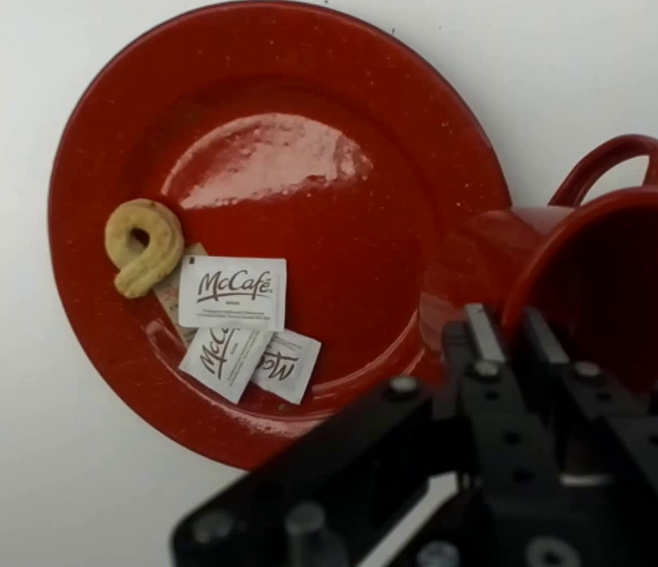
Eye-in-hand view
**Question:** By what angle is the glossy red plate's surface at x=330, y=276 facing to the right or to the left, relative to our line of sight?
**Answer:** left by 10 degrees

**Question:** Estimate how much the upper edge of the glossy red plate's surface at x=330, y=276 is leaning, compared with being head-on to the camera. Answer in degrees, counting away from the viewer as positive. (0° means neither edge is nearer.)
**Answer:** -12

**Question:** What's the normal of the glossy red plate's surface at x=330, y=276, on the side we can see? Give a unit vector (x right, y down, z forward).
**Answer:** (-0.18, 0.23, -0.96)

